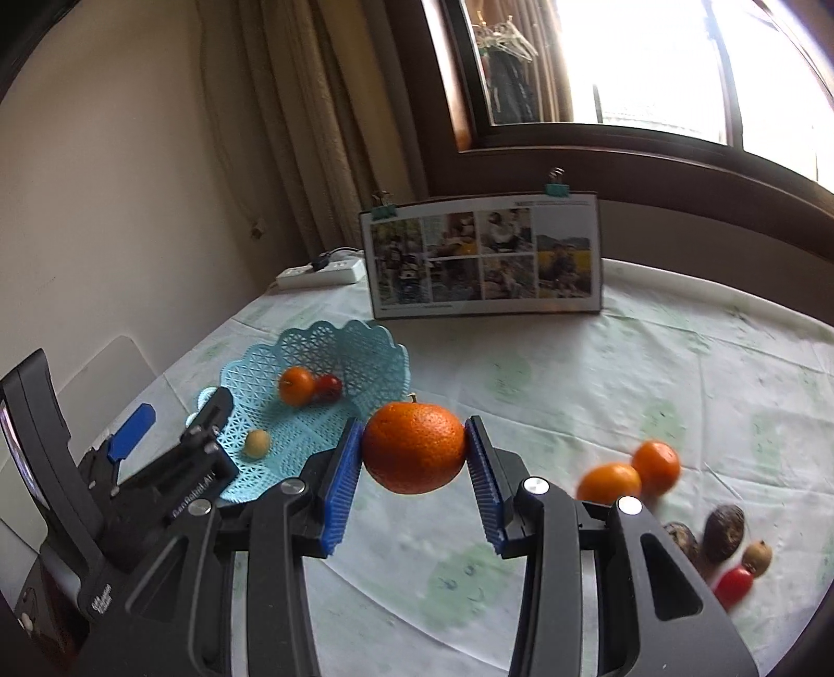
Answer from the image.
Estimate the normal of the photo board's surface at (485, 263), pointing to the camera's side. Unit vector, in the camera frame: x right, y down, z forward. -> x=-0.28, y=0.32, z=-0.91
